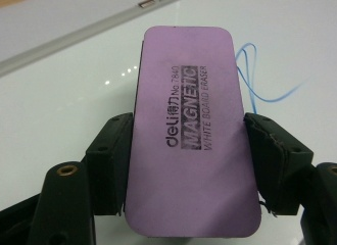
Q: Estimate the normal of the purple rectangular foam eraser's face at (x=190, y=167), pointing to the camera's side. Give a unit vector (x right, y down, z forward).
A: [0.02, -0.38, -0.92]
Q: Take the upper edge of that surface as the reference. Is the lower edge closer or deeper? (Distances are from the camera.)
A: closer
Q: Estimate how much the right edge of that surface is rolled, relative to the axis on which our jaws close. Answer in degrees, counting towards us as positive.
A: -1
